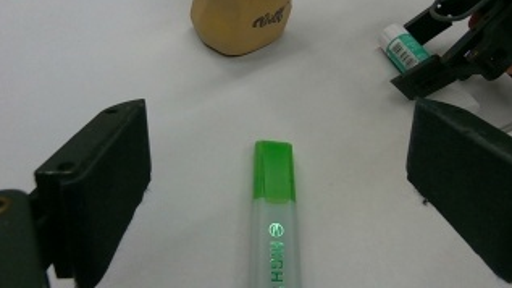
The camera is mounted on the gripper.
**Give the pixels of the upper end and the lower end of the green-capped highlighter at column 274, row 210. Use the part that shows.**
column 273, row 141 and column 275, row 287

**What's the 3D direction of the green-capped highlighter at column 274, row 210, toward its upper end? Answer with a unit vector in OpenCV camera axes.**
(0.03, -0.81, 0.58)

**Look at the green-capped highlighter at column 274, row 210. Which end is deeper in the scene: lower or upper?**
Upper

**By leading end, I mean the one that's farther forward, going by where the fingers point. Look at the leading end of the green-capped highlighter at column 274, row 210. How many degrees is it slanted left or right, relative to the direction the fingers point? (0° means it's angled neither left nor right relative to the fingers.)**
2° right

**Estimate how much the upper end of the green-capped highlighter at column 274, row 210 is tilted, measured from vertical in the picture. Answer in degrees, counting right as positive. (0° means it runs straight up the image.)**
-1

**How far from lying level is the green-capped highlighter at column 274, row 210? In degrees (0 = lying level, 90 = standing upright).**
0°

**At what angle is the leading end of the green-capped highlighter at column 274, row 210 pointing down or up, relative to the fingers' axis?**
29° up

